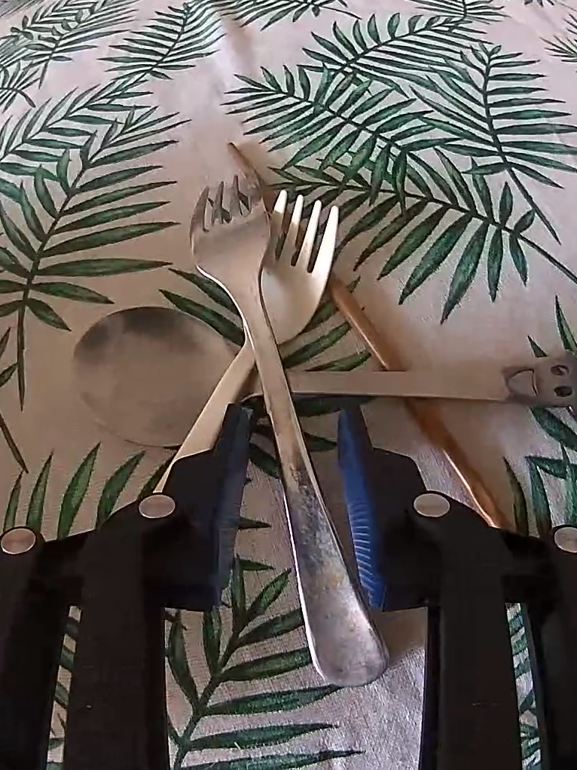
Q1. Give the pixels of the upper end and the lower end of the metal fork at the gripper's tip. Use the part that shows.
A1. x=219, y=182 and x=360, y=685

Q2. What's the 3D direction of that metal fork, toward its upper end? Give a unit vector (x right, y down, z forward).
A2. [-0.26, -0.93, 0.24]

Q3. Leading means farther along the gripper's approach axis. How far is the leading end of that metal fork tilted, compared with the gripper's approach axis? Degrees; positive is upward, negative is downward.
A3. 50

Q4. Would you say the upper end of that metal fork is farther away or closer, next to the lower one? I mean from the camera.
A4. farther away

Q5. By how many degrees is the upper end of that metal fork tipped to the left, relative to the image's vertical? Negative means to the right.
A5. 16

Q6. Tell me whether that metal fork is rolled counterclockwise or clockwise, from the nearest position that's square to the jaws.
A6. CCW

